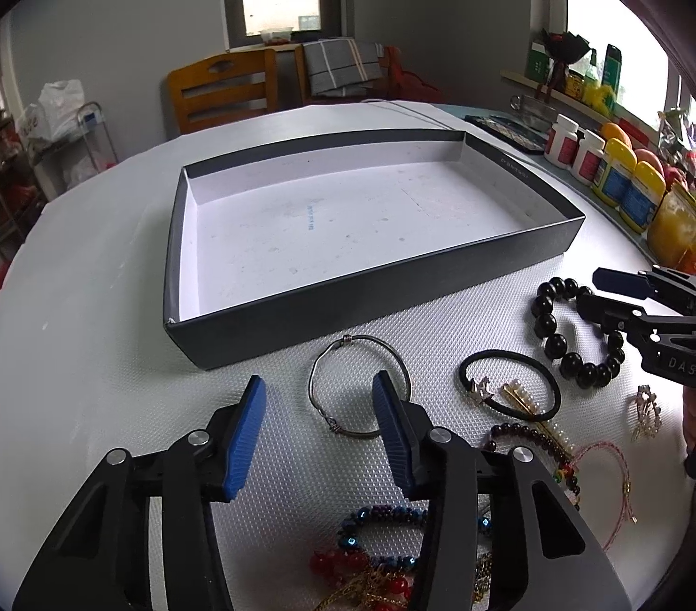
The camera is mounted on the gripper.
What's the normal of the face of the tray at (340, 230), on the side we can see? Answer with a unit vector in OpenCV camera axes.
x=0.04, y=-0.61, z=-0.79
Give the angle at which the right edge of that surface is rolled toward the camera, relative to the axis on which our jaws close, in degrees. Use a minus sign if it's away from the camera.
3
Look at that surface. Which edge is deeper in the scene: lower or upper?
upper
